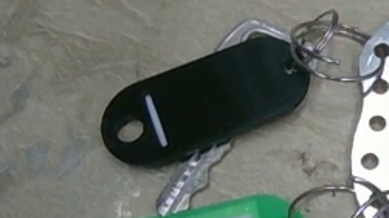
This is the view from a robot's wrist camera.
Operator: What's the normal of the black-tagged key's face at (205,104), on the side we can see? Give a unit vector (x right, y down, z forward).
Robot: [-0.23, -0.34, -0.91]
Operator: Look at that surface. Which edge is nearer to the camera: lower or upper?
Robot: The lower edge
